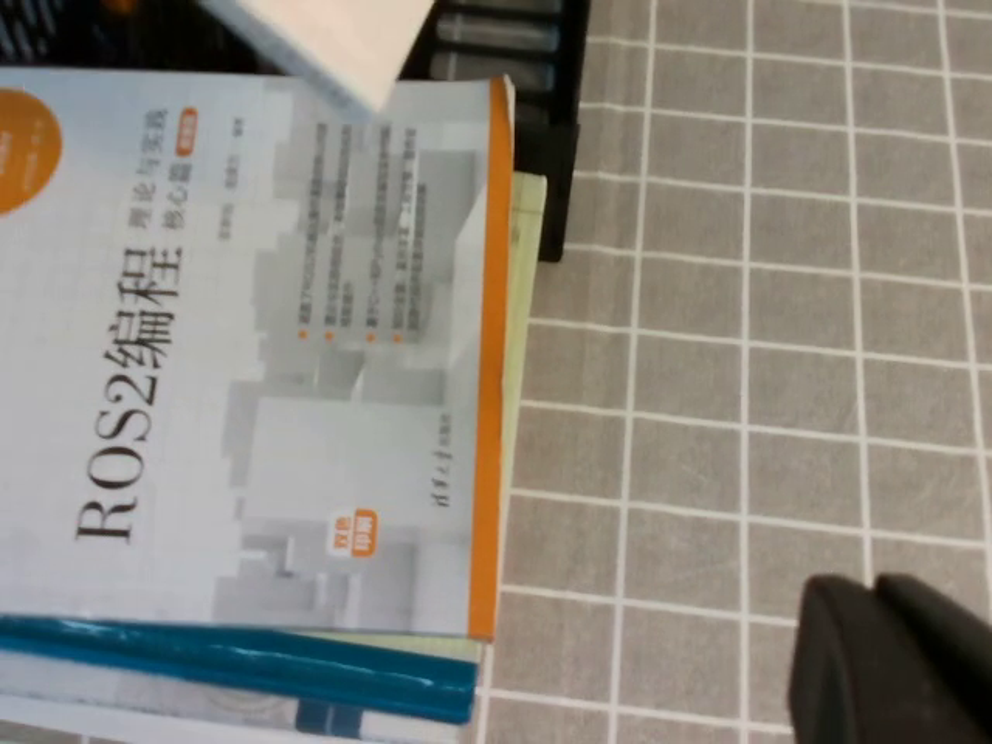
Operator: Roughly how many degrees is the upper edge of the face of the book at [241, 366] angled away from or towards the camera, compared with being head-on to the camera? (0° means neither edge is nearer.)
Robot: Away by 20°
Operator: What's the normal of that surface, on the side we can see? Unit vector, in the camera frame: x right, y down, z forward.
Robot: [0.01, -0.32, -0.95]
